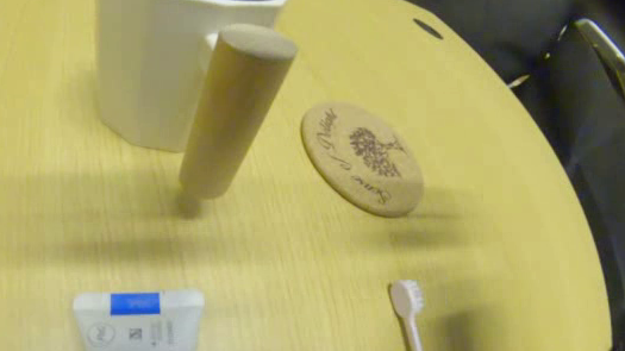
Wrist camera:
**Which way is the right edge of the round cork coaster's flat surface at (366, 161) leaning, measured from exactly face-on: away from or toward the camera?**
away

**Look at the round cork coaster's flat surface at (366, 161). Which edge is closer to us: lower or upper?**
lower

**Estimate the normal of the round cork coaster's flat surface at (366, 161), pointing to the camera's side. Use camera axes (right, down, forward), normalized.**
(0.48, -0.55, -0.68)

